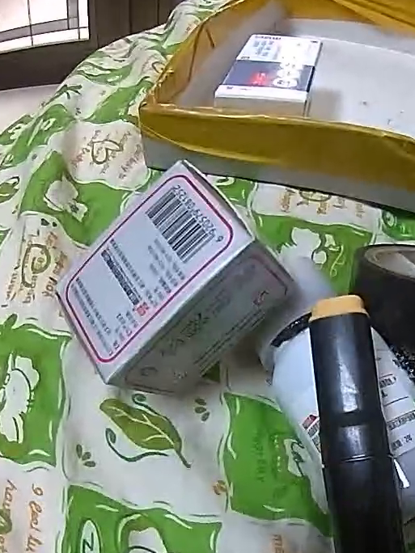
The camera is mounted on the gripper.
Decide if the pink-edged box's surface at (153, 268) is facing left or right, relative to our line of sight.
Left.

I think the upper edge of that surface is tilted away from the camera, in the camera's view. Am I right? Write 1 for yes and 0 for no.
1

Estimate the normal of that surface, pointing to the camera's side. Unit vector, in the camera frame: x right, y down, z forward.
[-0.45, -0.34, -0.83]

